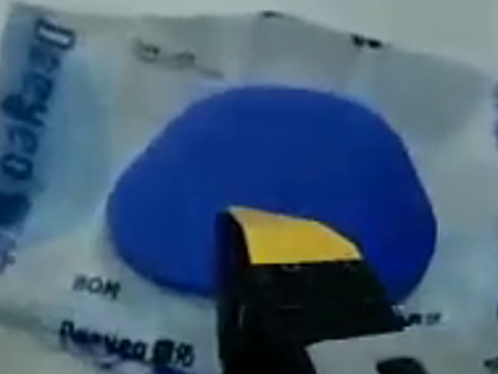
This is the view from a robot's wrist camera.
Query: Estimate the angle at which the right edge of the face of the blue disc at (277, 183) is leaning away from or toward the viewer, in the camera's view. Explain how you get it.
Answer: Normal (right, down, forward): [0.16, -0.26, -0.95]
Result: 12° away from the viewer
